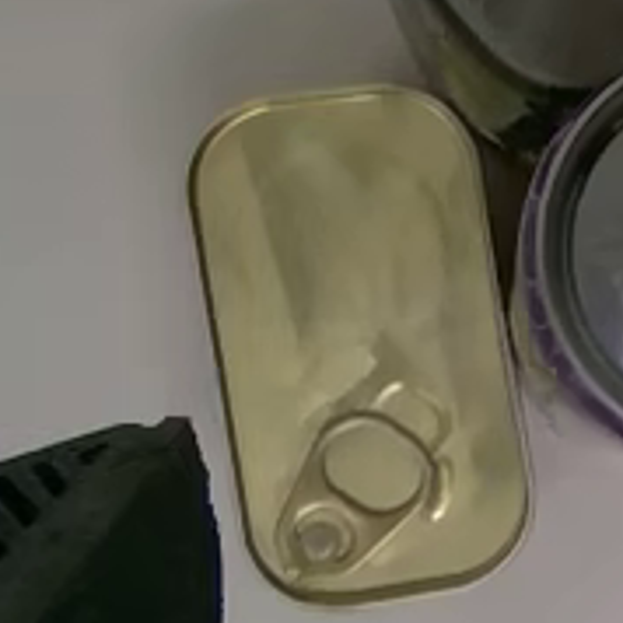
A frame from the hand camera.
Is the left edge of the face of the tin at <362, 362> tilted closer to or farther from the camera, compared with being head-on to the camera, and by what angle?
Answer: farther from the camera by 8 degrees
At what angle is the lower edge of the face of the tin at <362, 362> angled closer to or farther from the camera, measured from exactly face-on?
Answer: 0 degrees
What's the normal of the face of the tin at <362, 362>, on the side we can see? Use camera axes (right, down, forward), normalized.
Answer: (-0.17, -0.04, -0.98)
